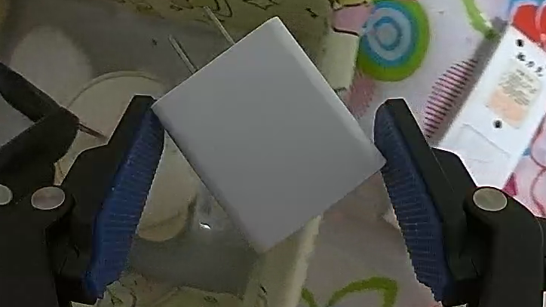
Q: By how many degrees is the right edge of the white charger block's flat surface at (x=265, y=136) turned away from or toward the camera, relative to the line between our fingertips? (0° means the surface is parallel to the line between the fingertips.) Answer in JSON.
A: {"direction": "toward", "degrees": 5}
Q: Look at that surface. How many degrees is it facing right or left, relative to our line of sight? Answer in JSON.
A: {"direction": "left", "degrees": 5}
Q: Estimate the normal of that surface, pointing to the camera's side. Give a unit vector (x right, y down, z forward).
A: x=-0.08, y=0.07, z=-0.99
